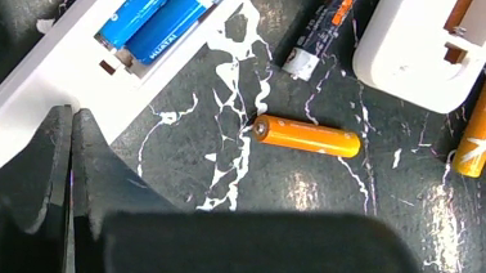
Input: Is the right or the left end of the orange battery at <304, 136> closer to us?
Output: the left end
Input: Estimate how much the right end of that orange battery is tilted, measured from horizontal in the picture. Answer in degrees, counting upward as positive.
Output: -10
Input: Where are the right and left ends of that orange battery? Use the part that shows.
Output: <360, 146> and <253, 127>
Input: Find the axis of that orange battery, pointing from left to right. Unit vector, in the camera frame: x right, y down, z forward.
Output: (0.81, 0.13, 0.58)
